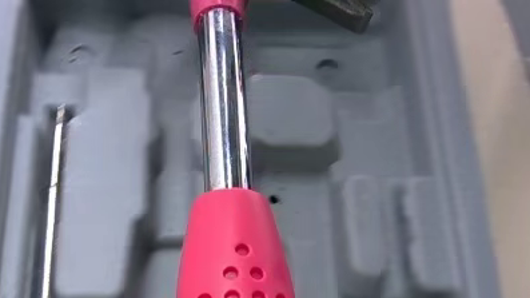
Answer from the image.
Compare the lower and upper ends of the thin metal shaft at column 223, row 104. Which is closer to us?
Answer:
lower
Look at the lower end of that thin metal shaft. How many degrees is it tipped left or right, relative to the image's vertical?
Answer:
3 deg right
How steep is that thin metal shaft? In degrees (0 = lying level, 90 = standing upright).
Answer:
4 deg
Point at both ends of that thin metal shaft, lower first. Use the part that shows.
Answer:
column 228, row 189 and column 218, row 8
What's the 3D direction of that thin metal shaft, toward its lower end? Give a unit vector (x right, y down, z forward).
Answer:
[0.08, 0.85, -0.52]
